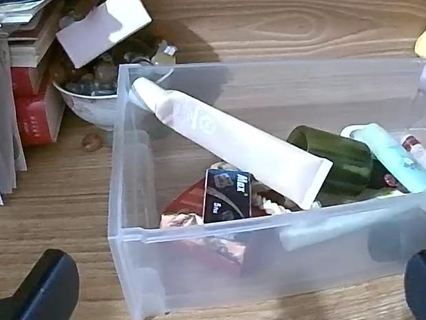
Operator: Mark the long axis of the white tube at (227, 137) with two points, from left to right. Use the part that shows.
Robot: (133, 84) and (320, 190)
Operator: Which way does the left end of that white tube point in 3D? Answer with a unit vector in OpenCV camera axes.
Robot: x=-0.84, y=-0.49, z=0.25
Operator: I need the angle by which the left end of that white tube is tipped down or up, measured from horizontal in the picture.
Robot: 29° up
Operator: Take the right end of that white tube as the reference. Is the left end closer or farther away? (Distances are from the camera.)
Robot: Farther away
